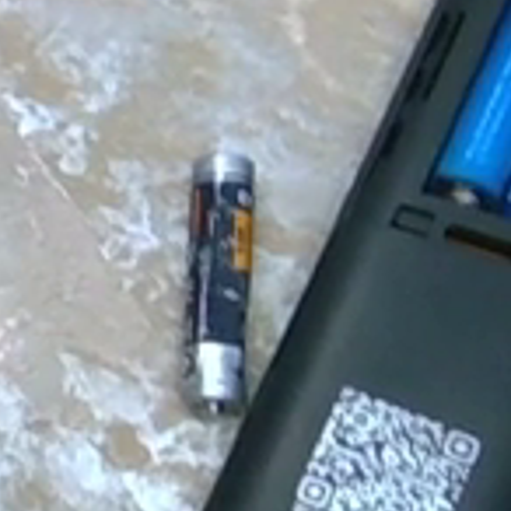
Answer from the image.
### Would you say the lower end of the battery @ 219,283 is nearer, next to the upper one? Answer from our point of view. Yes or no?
yes

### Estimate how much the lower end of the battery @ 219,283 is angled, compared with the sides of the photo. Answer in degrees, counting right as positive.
-4

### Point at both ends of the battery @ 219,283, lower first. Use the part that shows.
210,415 and 227,152

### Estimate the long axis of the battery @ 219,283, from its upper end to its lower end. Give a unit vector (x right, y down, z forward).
[-0.05, 0.94, -0.33]

